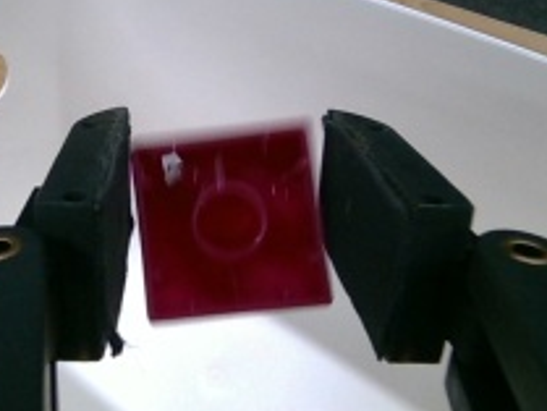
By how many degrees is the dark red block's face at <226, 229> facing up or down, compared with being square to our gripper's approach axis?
17 degrees up

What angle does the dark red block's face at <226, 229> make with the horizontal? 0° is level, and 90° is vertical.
37 degrees

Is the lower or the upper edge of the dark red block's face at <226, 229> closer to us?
the upper edge

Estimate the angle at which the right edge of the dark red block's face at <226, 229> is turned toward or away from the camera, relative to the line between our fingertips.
3 degrees toward the camera

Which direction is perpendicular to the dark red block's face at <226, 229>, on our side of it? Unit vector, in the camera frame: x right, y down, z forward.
[0.12, 0.13, -0.98]

